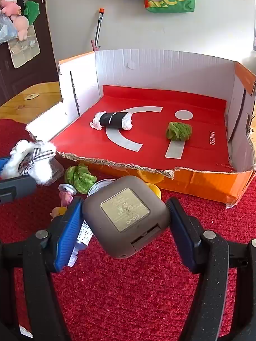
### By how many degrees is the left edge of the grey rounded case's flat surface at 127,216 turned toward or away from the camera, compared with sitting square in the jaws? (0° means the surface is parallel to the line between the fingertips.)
2° away

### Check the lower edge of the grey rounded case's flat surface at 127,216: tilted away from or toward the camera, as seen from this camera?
Toward

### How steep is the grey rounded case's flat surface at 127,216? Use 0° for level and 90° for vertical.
6°

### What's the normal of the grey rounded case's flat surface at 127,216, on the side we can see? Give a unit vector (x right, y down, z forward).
[-0.01, -0.60, -0.80]

